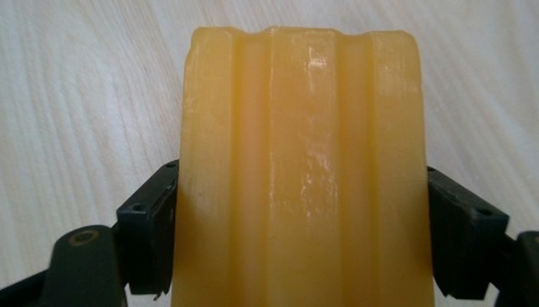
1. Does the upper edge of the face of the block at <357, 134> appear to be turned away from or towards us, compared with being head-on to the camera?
away
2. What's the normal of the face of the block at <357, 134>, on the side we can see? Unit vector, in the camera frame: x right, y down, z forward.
[0.01, -0.14, -0.99]
